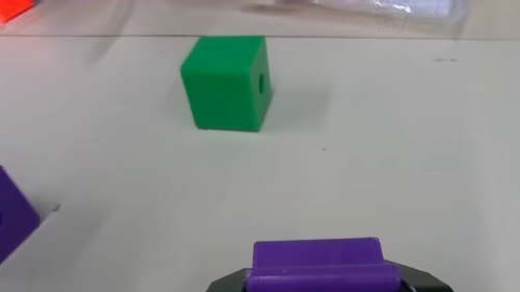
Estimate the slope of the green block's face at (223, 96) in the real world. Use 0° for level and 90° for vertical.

82°.

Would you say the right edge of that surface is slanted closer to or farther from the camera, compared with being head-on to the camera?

Closer to the camera.

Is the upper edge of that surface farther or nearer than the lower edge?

Nearer.

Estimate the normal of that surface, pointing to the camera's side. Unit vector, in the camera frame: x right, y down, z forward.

[-0.23, 0.49, -0.84]

